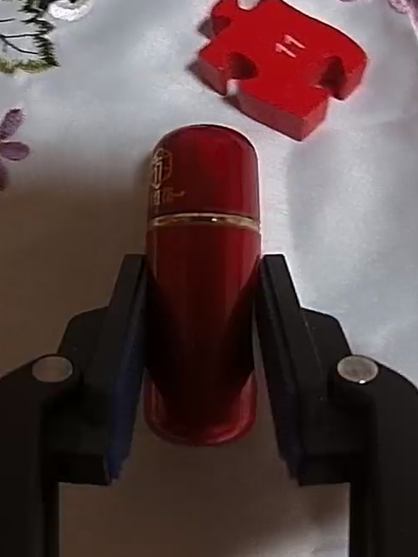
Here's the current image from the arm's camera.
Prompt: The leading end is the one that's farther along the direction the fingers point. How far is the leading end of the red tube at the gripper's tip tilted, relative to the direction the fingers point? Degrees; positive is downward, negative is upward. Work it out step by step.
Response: Ends: upper (212, 125); lower (193, 445)
Axis, lower to upper (right, down, forward): [0.05, -1.00, 0.06]
Fingers: [-0.01, -0.51, 0.86]
Result: -56

